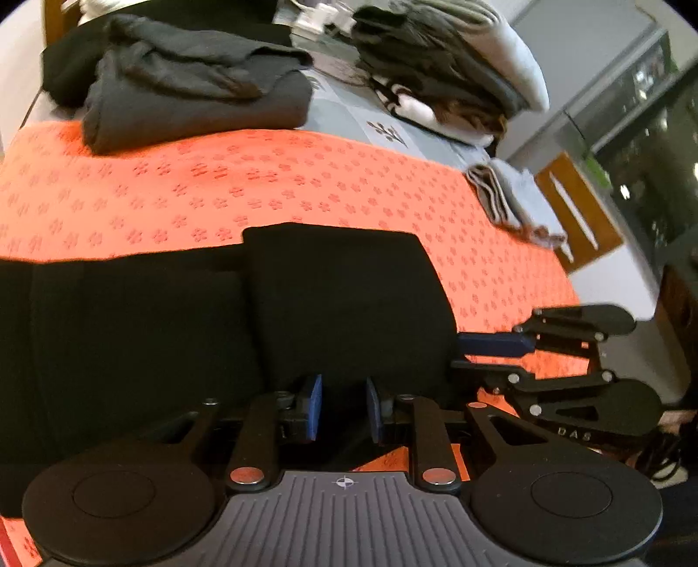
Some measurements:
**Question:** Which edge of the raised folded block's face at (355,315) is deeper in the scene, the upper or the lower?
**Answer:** upper

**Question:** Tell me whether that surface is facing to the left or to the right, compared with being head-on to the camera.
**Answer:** right

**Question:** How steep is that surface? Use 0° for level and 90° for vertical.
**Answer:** 1°

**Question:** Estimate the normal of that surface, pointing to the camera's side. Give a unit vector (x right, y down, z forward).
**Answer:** [0.48, -0.50, -0.72]

